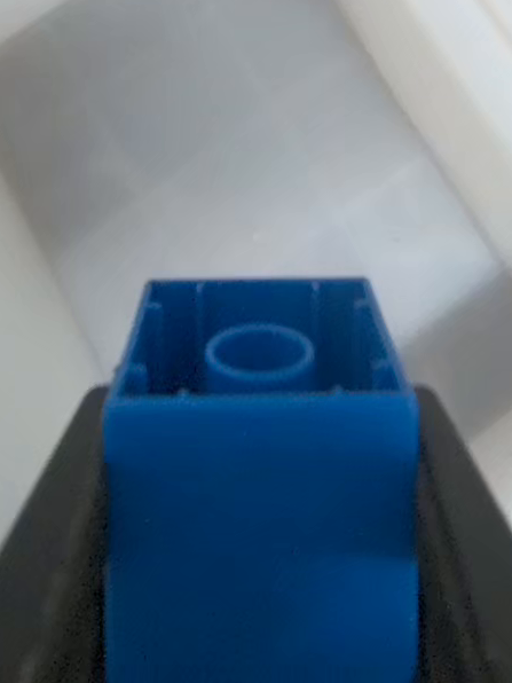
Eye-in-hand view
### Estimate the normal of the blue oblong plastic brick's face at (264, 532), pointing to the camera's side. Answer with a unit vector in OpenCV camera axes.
(0.04, 0.32, -0.95)

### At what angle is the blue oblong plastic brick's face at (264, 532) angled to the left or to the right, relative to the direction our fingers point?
3° right

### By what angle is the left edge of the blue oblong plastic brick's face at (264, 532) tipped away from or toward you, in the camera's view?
3° toward

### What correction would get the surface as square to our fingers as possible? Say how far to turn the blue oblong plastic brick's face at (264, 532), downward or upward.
turn it 31° down

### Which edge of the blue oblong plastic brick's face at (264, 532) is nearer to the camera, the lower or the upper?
upper

